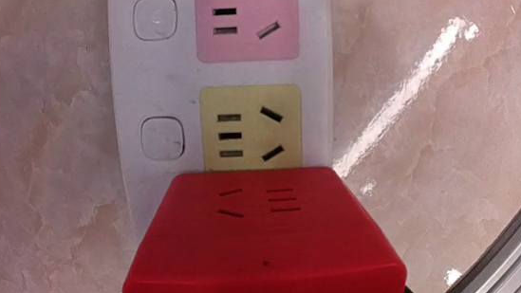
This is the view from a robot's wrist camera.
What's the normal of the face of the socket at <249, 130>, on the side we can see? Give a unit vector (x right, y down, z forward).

[0.02, 0.27, -0.96]

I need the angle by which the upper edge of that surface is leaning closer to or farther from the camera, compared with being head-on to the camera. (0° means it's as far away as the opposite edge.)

closer by 13 degrees

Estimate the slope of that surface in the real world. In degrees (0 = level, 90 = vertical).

0 degrees

